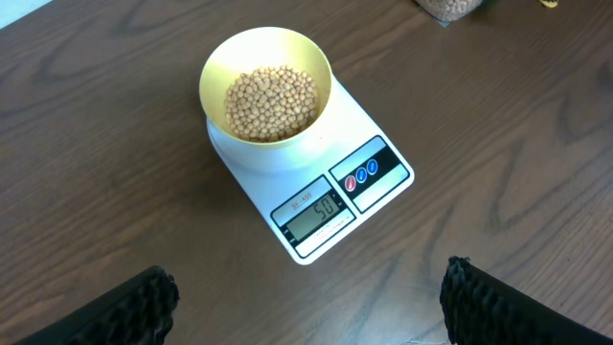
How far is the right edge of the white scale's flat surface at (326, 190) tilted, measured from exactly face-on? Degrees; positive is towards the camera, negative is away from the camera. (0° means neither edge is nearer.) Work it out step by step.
Normal (right, down, forward): (0.06, -0.21, -0.98)
Result: -7

